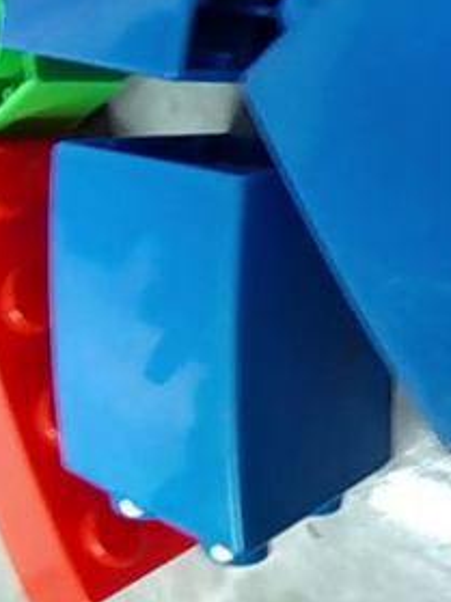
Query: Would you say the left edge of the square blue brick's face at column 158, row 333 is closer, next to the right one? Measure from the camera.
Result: No
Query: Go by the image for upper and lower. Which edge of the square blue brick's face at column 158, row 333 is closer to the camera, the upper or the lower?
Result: Upper
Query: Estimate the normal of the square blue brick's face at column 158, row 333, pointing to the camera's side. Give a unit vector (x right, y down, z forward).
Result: (-0.67, 0.17, -0.72)
